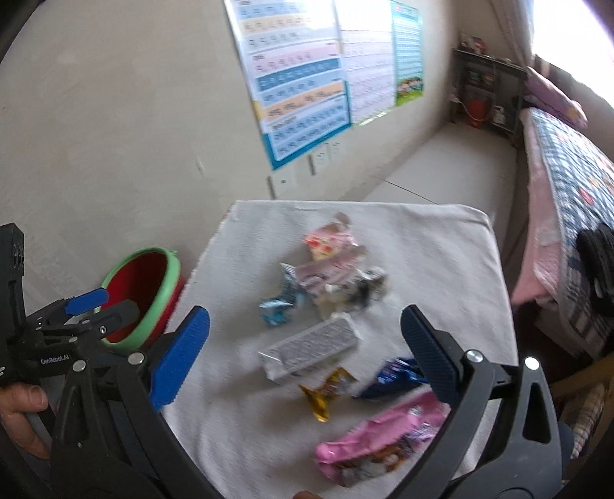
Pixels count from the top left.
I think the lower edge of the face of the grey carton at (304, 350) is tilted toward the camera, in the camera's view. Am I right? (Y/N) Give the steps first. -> Normal (right, down, forward): [-0.14, -0.61, -0.78]
Result: Y
